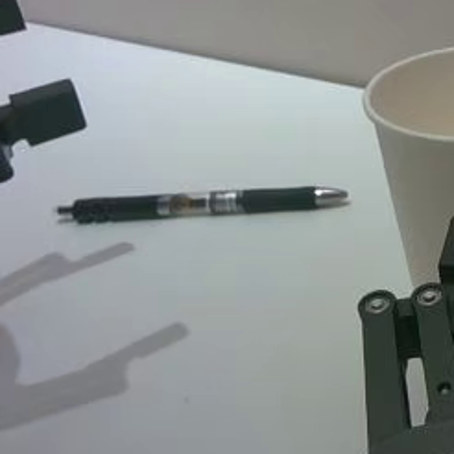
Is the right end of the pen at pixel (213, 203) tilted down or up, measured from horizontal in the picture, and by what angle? up by 3°
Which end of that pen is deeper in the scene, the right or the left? left
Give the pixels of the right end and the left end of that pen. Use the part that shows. (346, 196) and (57, 212)
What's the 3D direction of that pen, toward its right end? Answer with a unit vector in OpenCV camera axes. (0.94, -0.02, -0.35)
